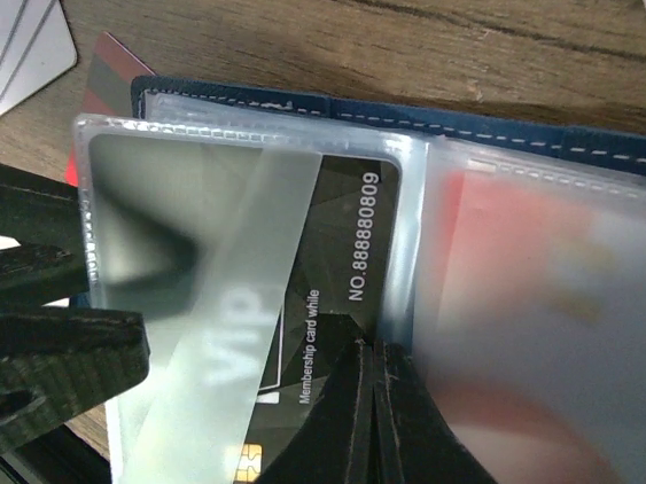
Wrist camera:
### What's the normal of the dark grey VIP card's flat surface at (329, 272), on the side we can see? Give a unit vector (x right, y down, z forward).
[-0.18, 0.37, -0.91]

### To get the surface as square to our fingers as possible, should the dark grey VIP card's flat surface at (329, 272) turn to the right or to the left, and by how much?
Turn it to the right by 5°

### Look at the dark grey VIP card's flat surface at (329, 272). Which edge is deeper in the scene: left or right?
The left edge

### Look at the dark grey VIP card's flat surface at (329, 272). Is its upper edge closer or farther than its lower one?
Closer

